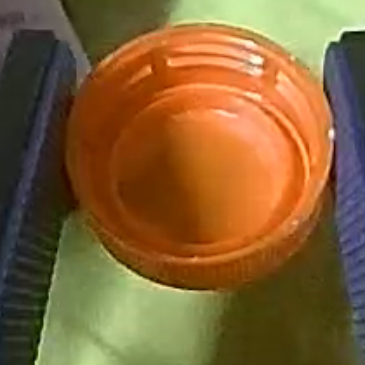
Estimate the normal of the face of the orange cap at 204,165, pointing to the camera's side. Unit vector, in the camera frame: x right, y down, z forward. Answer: (-0.11, -0.27, -0.96)
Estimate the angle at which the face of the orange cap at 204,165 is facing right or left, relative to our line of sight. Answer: Left by 6 deg
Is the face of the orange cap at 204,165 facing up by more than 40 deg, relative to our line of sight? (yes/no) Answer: No
